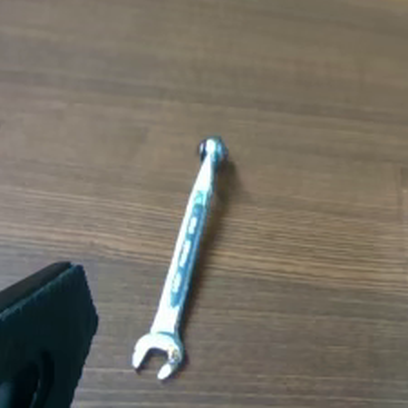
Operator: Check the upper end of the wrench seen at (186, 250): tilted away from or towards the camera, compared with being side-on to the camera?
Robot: Away from the camera
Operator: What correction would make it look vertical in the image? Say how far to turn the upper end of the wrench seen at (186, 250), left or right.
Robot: Turn it left by 15°
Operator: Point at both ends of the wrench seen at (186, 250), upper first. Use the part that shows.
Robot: (216, 136) and (152, 378)
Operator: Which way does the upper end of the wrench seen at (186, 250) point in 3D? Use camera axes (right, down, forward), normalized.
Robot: x=0.18, y=-0.76, z=0.63
